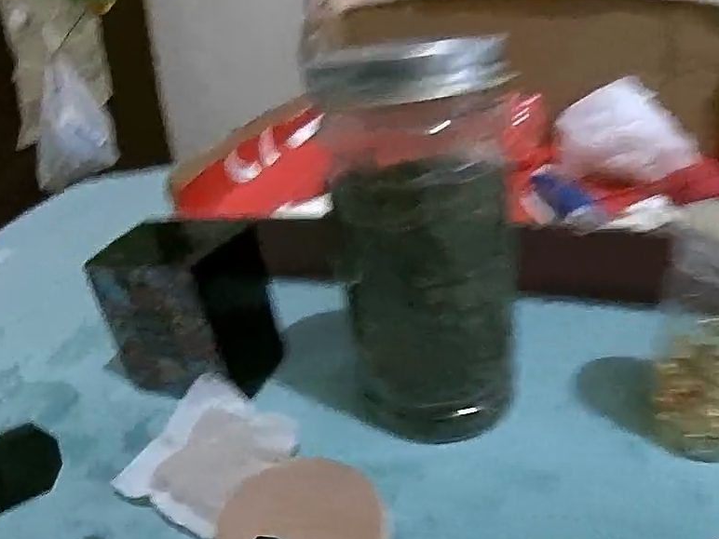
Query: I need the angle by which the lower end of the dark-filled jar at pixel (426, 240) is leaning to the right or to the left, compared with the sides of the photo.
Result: To the right by 6 deg
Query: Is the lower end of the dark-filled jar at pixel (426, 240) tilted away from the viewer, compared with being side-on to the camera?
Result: Yes
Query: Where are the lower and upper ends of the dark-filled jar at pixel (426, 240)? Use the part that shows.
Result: (451, 441) and (407, 40)
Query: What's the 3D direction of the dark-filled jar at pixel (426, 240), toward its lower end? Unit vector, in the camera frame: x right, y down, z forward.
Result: [0.17, 0.89, 0.42]
